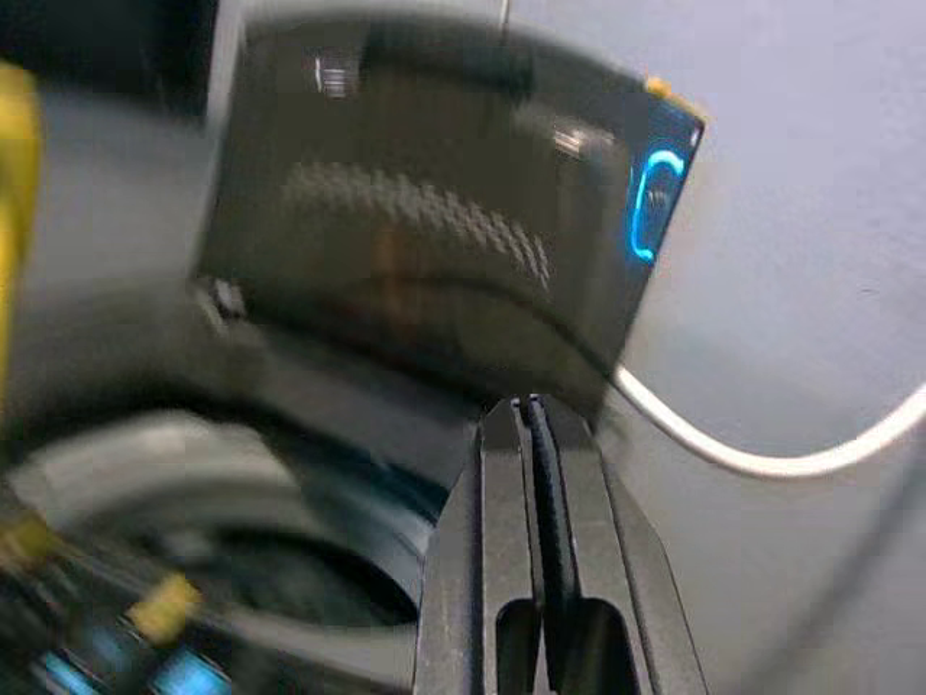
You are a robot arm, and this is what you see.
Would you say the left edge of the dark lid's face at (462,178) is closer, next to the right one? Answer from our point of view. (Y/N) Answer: N
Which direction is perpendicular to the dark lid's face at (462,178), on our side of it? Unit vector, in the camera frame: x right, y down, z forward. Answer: (-0.34, 0.18, -0.92)
